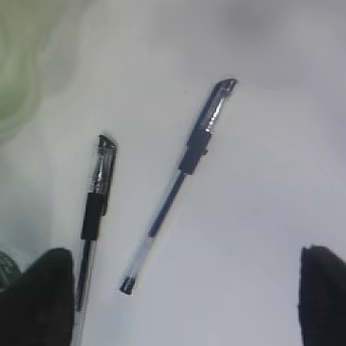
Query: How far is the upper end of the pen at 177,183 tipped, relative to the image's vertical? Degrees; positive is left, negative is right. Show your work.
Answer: Ends: upper 230,77; lower 123,292
Result: -26
